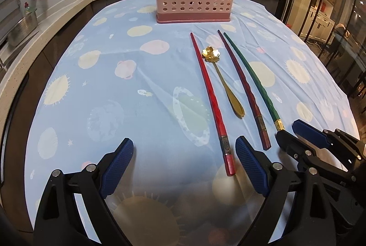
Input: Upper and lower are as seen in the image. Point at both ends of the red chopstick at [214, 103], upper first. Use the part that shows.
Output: [190, 32] and [231, 175]
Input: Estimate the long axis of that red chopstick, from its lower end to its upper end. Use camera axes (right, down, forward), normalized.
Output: (-0.12, -0.89, 0.43)
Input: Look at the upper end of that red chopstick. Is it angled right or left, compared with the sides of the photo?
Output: left
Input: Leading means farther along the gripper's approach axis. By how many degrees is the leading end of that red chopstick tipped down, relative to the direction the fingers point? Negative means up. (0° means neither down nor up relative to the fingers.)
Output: -39
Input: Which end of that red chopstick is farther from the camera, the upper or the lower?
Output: upper
